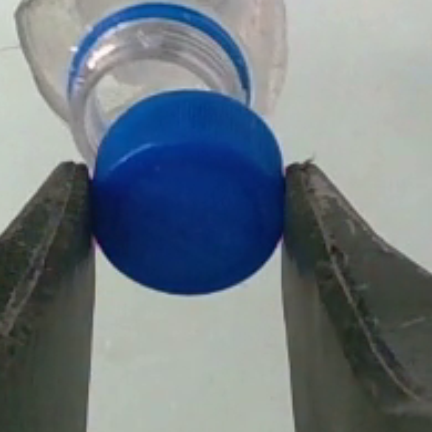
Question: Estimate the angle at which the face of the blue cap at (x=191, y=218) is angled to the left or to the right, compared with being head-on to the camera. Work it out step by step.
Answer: Normal (right, down, forward): (0.00, 0.52, -0.85)
Result: 1° left.

